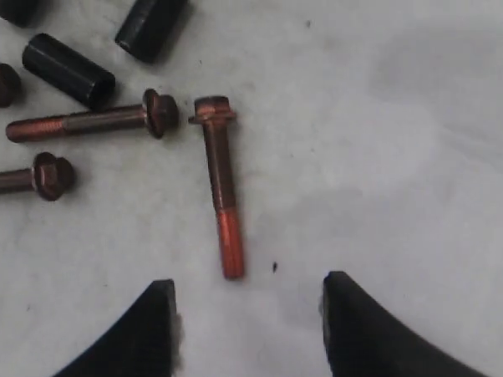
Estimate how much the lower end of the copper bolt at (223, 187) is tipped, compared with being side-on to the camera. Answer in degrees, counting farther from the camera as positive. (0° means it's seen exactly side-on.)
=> 5
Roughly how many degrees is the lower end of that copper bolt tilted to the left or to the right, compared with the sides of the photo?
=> 7° right
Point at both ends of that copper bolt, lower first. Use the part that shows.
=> (235, 279) and (211, 96)
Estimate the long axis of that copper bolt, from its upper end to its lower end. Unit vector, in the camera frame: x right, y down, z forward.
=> x=0.12, y=0.99, z=0.10
